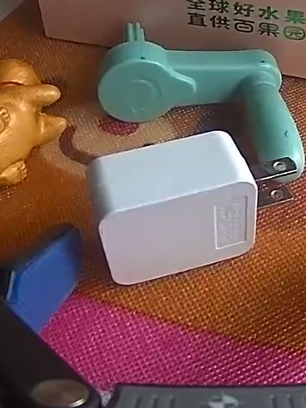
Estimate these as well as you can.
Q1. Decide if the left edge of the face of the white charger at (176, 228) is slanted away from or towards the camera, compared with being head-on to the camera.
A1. Towards

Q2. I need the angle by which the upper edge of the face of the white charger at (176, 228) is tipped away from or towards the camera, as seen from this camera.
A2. Towards by 44 degrees

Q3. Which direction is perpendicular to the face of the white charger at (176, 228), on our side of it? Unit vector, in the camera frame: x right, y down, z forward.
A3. [0.21, 0.64, -0.74]

